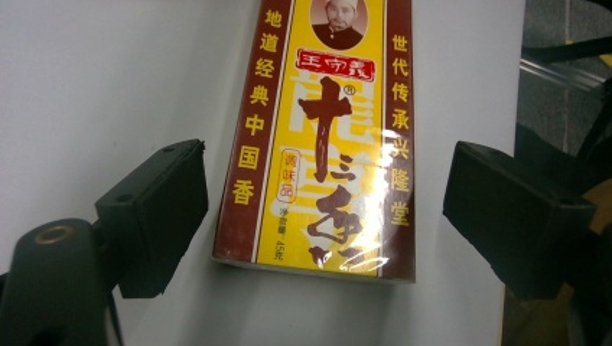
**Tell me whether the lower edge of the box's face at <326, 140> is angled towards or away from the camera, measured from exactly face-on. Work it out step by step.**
Normal (right, down, forward): x=0.15, y=-0.32, z=-0.94
Result: Towards the camera

